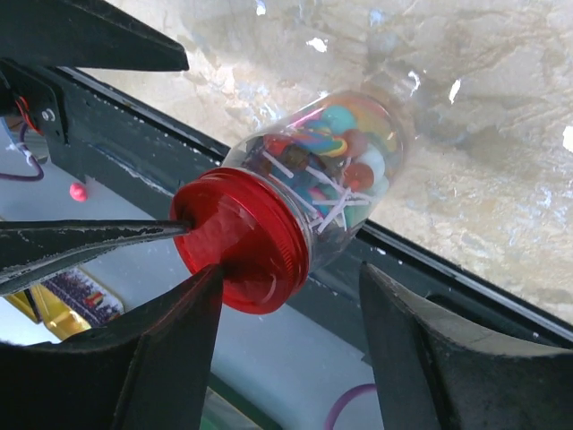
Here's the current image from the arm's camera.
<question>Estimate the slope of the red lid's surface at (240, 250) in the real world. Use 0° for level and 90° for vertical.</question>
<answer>5°</answer>
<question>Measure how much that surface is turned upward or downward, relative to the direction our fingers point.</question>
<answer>upward by 24°</answer>
